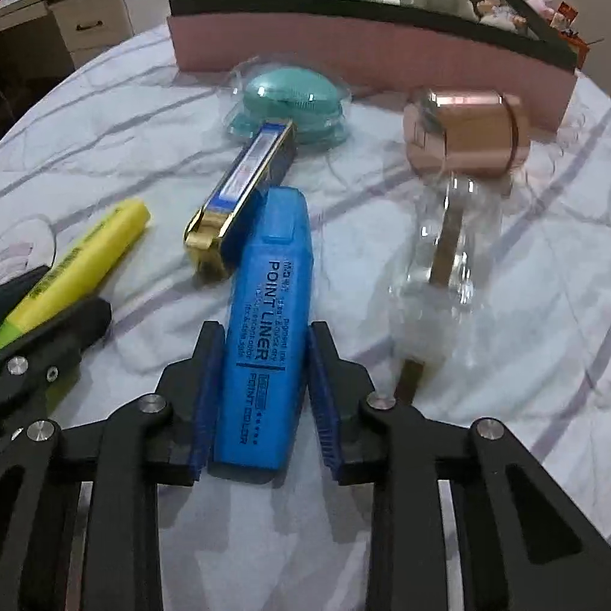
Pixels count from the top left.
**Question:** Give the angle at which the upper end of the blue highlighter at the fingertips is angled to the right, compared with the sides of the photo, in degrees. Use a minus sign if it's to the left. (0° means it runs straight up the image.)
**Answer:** 8

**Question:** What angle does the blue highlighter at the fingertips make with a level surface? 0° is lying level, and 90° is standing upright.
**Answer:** 6 degrees.

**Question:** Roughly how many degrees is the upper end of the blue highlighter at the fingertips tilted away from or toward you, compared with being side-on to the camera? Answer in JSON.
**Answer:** {"direction": "away", "degrees": 22}

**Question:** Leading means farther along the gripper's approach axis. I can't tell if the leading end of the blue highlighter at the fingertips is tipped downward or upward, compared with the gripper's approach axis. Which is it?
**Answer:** Up.

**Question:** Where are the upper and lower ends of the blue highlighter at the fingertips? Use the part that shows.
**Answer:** column 287, row 187 and column 249, row 467

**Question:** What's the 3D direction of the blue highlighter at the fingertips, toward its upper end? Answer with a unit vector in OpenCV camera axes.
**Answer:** x=0.08, y=-0.92, z=0.39

